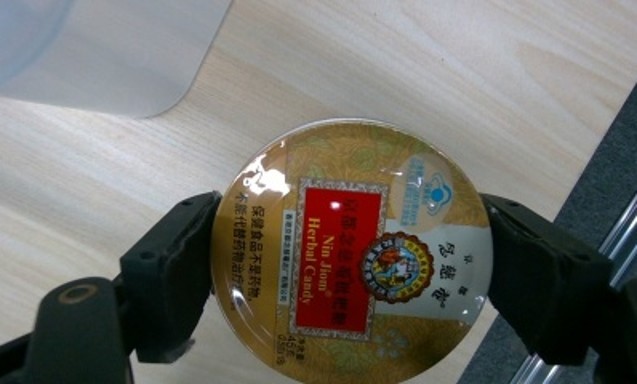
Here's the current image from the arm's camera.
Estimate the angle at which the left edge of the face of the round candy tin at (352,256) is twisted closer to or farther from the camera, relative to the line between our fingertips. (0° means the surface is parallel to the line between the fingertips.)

Farther from the camera by 2 degrees.

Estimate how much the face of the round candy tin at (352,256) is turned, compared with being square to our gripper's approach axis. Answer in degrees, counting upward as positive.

10

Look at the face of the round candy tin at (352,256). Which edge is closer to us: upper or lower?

The upper edge.

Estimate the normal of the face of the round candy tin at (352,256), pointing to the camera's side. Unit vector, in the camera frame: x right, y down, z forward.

[-0.02, 0.14, -0.99]

